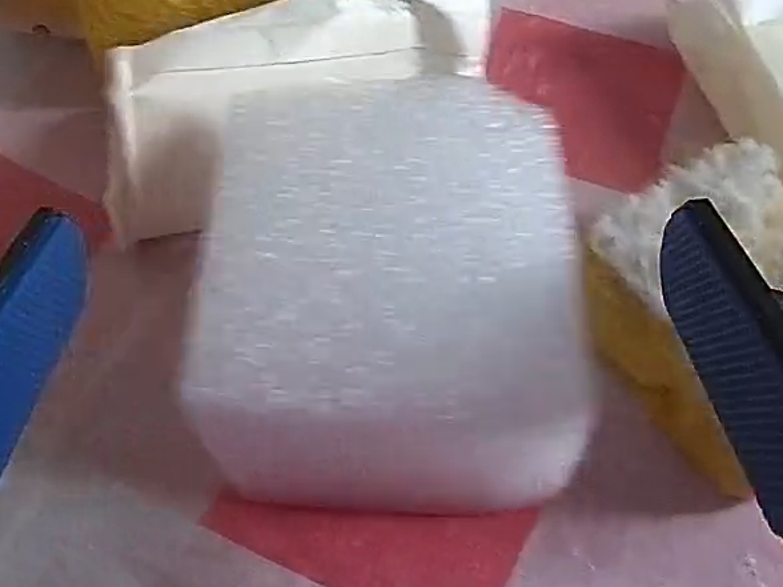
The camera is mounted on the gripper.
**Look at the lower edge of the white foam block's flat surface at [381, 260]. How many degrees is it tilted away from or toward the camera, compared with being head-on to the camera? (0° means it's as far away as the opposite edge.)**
33 degrees toward

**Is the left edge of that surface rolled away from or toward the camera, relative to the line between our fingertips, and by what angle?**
2 degrees away

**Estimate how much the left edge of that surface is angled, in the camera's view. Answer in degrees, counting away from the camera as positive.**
2

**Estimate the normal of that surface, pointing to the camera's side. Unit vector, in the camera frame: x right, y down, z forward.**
[-0.02, -0.52, -0.86]

